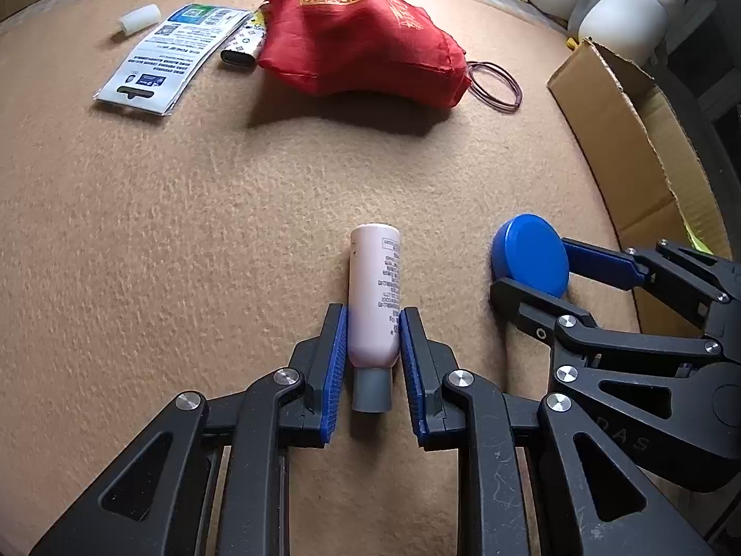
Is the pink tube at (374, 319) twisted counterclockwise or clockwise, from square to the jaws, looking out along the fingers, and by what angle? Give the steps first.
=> Ends: upper (376, 223); lower (370, 413)
Axis, lower to upper (right, down, forward): (0.03, -0.99, 0.13)
Fingers: (0.00, -0.41, 0.91)
Result: clockwise by 2°
